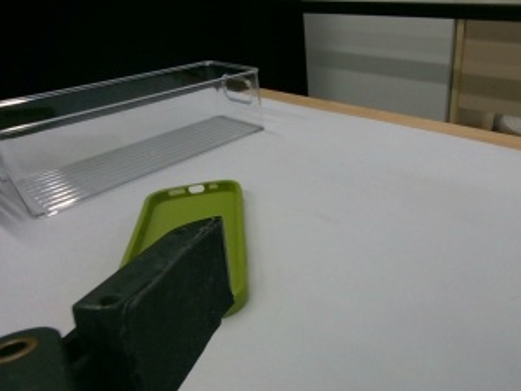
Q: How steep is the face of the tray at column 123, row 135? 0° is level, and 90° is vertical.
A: 86°.
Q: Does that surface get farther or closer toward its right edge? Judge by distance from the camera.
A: Farther.
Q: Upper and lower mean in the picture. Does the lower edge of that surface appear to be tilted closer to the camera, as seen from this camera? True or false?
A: False.
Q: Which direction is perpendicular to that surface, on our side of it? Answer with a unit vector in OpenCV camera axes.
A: [0.68, 0.32, -0.66]
